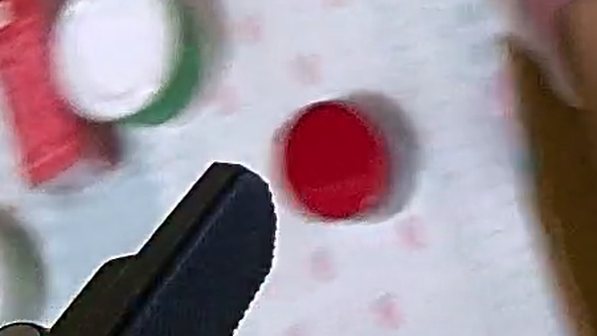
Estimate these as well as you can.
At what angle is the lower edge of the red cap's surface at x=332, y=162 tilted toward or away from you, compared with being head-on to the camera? 4 degrees toward.
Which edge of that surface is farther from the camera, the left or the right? Left.
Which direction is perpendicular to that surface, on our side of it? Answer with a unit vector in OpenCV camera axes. [-0.37, -0.06, -0.93]
